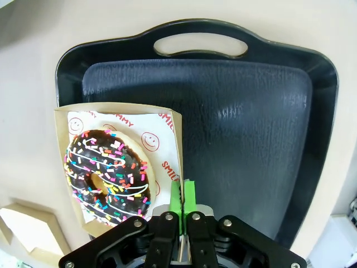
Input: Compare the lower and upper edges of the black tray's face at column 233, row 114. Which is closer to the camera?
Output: the upper edge
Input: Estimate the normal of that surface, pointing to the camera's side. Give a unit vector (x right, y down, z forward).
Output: [-0.06, 0.31, -0.95]
